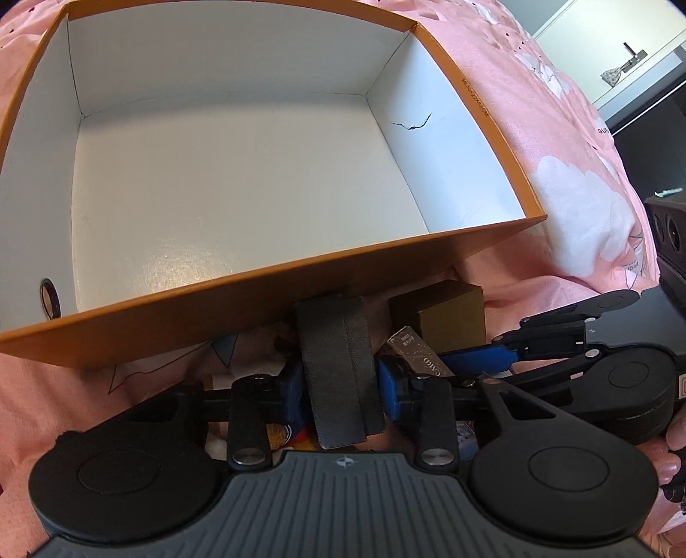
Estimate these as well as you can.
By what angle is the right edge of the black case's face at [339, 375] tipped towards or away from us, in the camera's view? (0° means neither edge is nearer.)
8° away

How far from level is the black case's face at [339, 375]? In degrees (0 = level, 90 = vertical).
16°

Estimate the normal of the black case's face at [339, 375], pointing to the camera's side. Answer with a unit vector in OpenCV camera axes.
(0.14, -0.23, -0.96)

